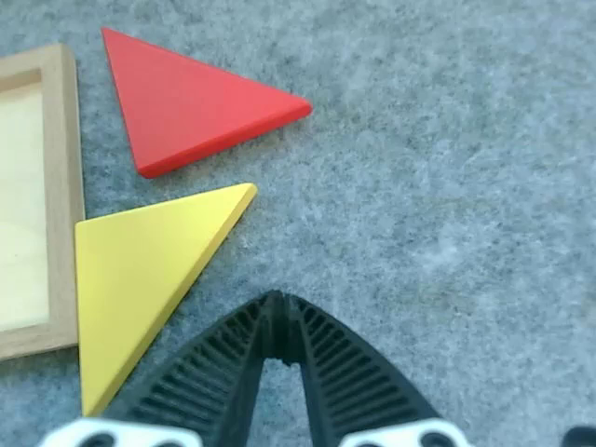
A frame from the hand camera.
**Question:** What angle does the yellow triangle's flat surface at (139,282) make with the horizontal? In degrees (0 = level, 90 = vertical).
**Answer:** 1°.

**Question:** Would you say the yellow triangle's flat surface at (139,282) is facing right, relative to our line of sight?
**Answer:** Nope.

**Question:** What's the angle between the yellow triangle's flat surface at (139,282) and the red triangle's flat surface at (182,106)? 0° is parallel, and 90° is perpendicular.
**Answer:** 2°.

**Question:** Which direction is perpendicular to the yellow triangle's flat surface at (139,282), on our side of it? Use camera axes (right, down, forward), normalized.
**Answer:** (-0.19, -0.20, -0.96)

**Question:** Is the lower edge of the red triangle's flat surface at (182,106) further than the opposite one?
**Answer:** Nope.

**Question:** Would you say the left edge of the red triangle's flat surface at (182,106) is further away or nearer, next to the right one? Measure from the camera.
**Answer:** Further away.

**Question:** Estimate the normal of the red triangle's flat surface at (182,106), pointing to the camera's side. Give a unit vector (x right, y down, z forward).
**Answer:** (-0.18, -0.24, -0.95)

